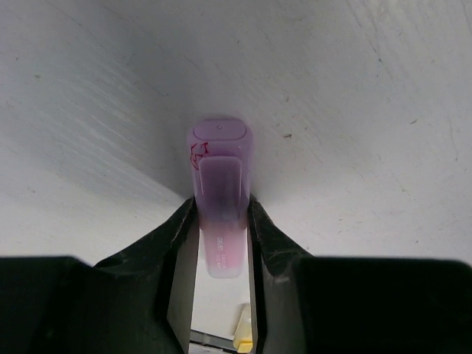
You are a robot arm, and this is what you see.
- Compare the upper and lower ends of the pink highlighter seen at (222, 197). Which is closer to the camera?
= Upper
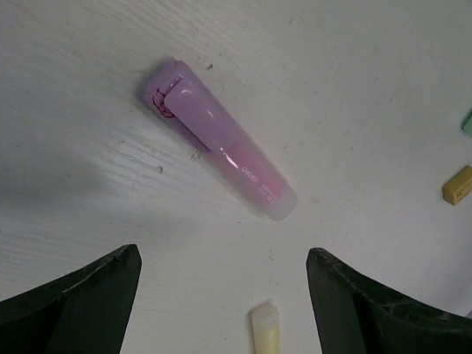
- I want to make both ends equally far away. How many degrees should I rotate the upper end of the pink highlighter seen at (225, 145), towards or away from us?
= Turn it 43° away from us
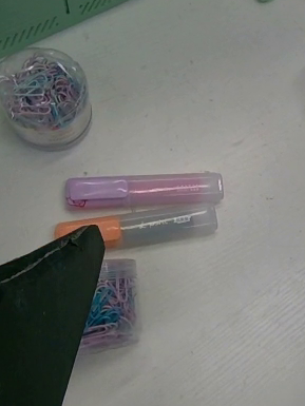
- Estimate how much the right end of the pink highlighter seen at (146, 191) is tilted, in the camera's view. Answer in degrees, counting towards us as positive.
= -7
